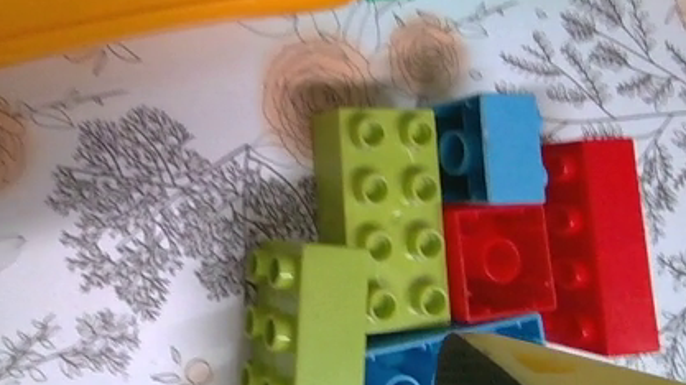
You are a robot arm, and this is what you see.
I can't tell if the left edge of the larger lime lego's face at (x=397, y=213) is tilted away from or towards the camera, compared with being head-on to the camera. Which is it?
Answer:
Towards.
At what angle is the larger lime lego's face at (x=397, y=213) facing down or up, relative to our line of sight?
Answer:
Up by 1°.
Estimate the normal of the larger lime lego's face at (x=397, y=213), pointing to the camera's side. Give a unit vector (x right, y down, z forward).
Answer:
x=0.42, y=-0.05, z=-0.90
